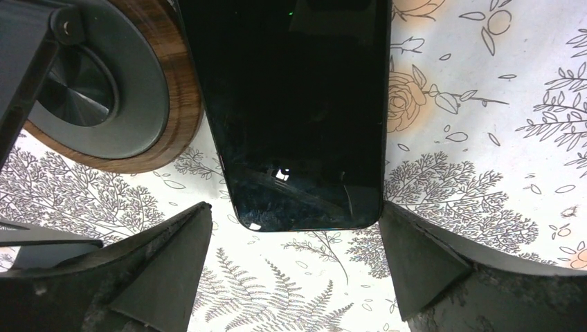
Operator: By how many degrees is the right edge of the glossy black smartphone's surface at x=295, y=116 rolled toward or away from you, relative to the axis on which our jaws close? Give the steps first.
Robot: Normal (right, down, forward): [-0.08, 0.51, -0.86]
Line between the fingertips: [1.00, -0.01, -0.02]
Result: 4 deg toward me
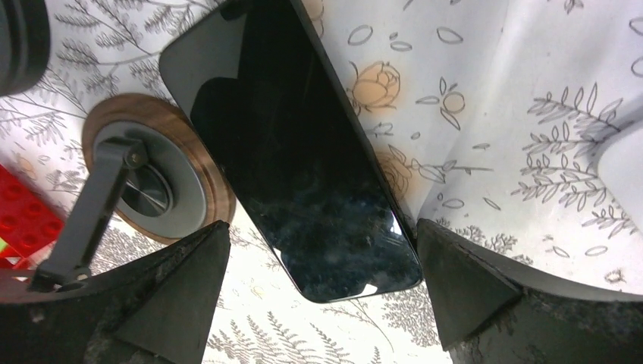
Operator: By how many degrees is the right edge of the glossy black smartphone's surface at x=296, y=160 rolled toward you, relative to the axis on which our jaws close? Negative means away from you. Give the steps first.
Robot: Normal (right, down, forward): [-0.29, 0.47, -0.84]
Line between the fingertips: [1.00, -0.01, -0.02]
Result: 16
